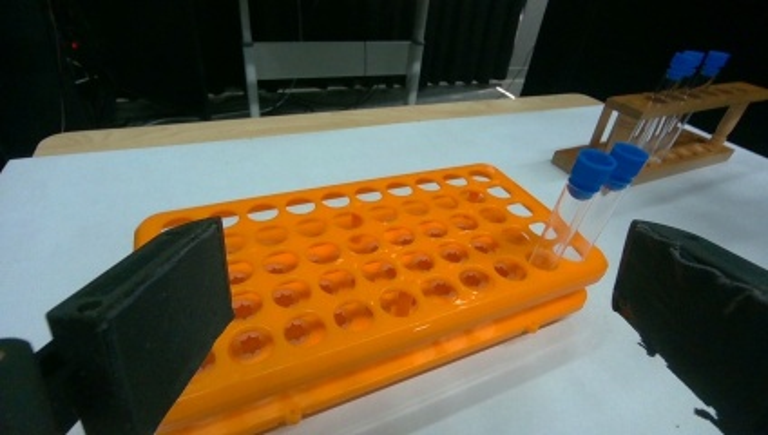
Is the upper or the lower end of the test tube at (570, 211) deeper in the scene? lower
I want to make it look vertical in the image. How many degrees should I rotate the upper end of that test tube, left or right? turn it 27° left
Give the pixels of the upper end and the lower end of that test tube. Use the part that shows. (601, 151) and (540, 269)
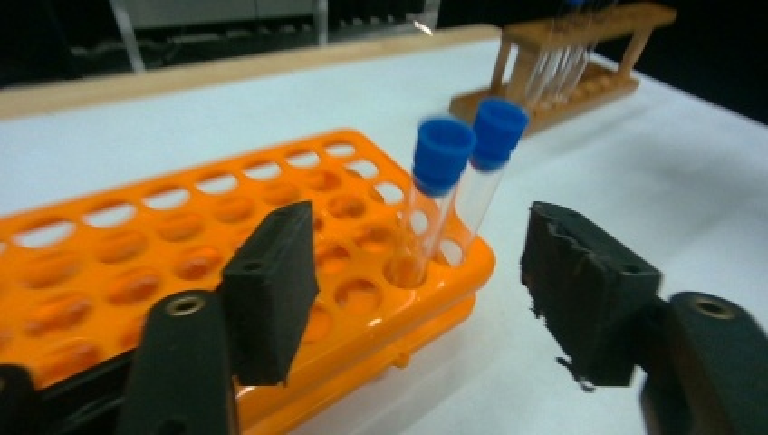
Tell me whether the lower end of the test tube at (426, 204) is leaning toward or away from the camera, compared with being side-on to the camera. away
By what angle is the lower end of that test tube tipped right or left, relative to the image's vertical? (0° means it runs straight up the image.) 16° left
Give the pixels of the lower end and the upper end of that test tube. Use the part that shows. (402, 287) and (451, 118)
